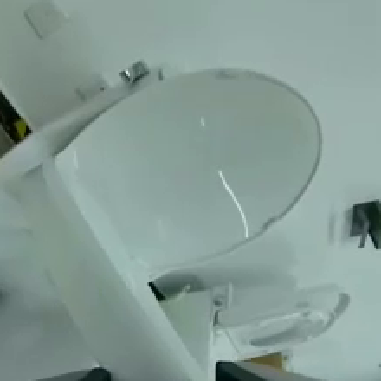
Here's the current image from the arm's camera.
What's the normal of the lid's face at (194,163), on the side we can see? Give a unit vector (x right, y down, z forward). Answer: [0.14, 0.44, -0.89]
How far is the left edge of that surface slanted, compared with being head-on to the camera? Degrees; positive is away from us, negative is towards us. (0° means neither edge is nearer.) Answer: -10
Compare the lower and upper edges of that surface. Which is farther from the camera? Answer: Lower
